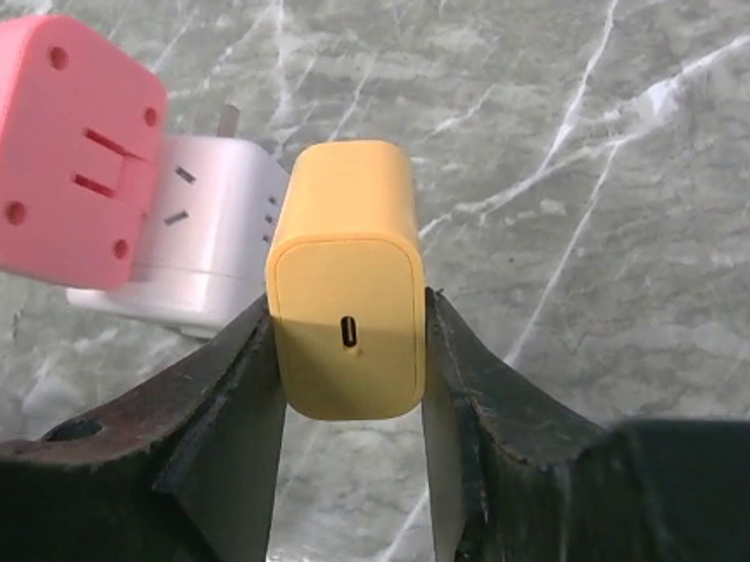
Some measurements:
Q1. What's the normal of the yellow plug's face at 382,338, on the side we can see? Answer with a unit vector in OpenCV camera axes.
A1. (-0.02, 0.54, -0.84)

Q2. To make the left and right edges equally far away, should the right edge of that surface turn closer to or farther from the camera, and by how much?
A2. Turn it farther from the camera by 1 degree

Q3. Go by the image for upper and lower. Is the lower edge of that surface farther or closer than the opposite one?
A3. Farther

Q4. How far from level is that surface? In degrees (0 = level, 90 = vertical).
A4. 43 degrees

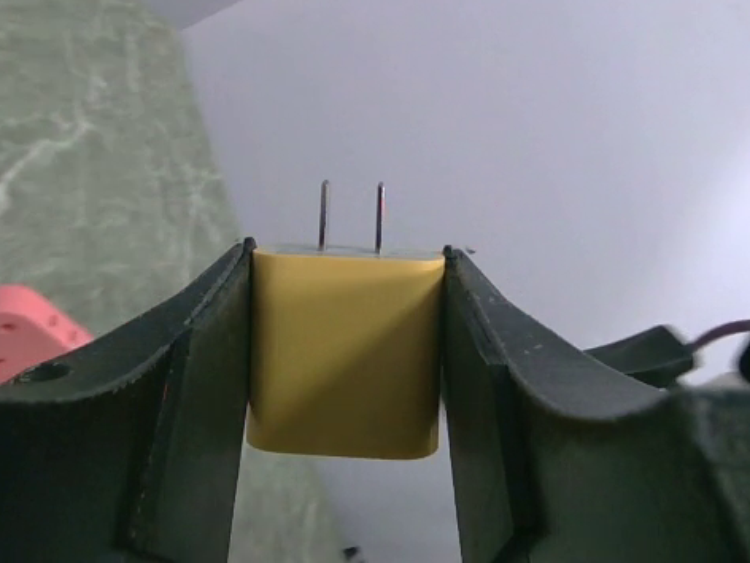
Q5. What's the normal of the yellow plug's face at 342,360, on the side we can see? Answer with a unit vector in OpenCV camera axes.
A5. (-0.02, 0.16, -0.99)

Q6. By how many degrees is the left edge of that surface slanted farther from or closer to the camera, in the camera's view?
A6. Farther by 4 degrees

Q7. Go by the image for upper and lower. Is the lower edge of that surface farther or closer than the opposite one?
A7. Farther

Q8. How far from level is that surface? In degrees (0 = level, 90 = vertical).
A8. 81 degrees

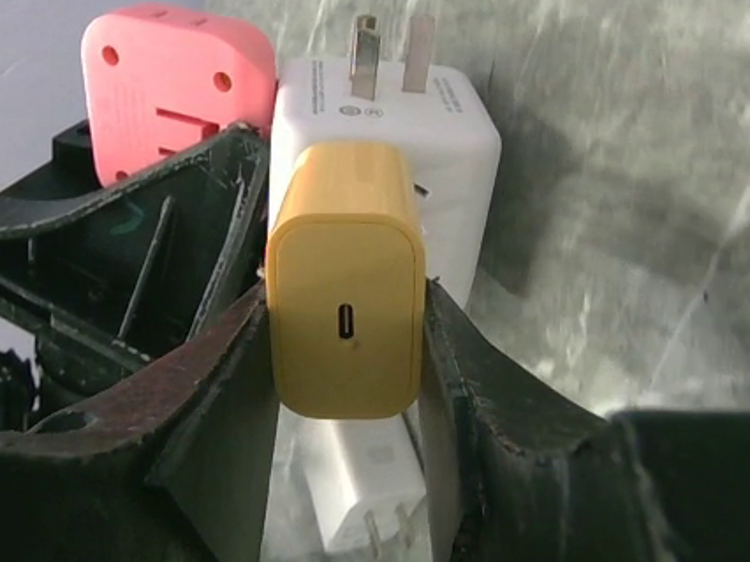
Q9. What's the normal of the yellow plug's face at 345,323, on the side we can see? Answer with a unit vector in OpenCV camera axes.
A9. (-0.04, 0.41, -0.91)

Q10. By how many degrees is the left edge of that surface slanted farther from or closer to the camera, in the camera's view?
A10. Farther by 5 degrees

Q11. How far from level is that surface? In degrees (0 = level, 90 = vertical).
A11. 65 degrees

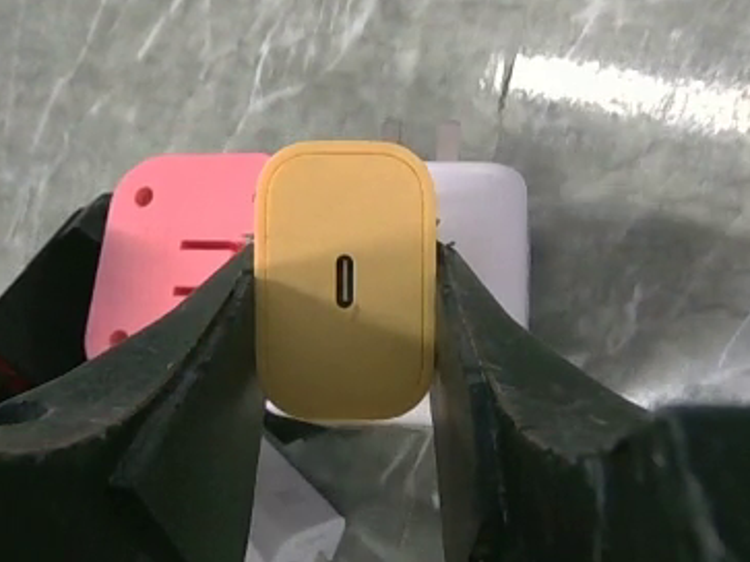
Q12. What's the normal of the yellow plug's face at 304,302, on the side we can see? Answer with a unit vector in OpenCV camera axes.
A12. (-0.07, 0.24, -0.97)

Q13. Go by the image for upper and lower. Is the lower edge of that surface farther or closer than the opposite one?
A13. Farther

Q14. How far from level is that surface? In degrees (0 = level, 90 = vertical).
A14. 38 degrees

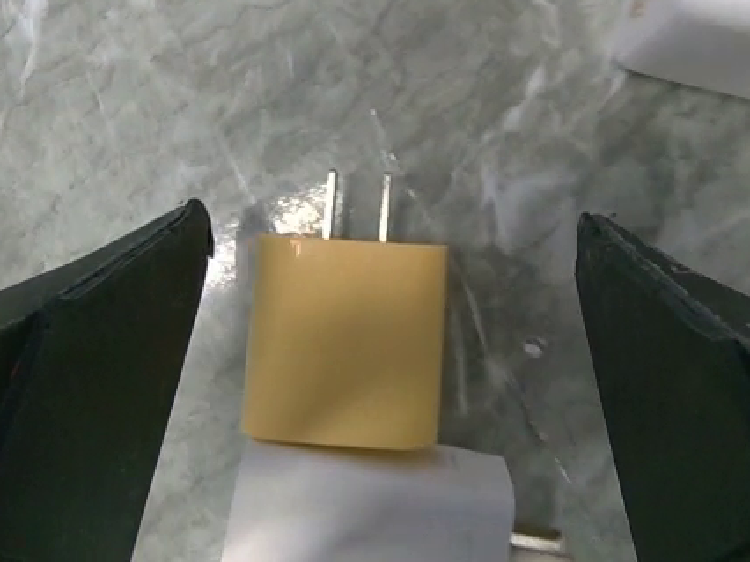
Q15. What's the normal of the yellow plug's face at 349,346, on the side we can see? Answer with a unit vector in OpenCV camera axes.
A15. (-0.06, 0.08, -1.00)

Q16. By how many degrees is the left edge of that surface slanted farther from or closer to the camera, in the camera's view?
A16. Farther by 6 degrees

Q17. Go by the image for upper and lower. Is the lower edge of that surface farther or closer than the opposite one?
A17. Farther

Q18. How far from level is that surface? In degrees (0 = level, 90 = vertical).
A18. 1 degree

